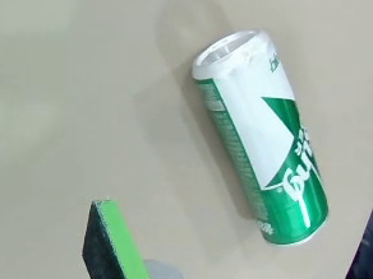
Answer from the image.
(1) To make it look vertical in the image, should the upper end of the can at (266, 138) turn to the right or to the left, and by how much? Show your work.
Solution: Ends: upper (224, 37); lower (299, 243)
Result: turn it to the right by 20 degrees
